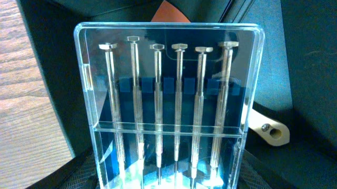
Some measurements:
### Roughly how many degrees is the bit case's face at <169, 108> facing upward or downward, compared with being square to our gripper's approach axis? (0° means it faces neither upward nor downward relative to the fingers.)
12 degrees upward

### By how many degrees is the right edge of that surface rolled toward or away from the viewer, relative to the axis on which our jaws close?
2 degrees toward the viewer

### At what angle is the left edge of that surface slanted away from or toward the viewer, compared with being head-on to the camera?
3 degrees away from the viewer

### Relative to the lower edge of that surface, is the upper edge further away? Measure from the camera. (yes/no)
no

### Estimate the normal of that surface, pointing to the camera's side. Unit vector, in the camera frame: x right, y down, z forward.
(-0.05, 0.25, -0.97)

